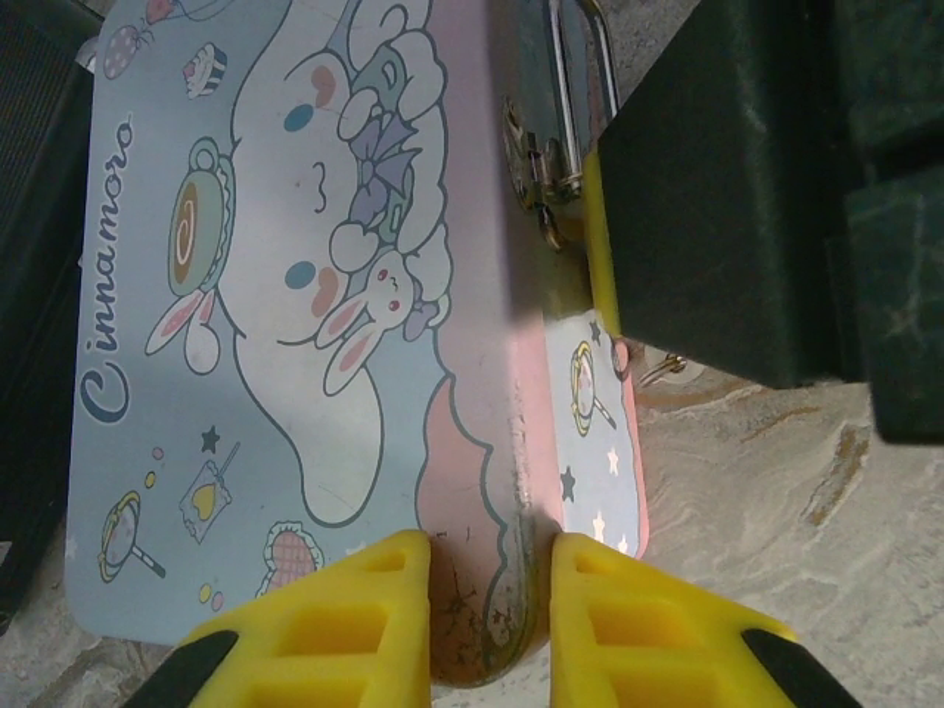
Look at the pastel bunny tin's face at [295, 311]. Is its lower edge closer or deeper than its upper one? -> closer
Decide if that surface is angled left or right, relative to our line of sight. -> left
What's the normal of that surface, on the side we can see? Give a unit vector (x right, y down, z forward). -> (-0.49, -0.11, -0.87)
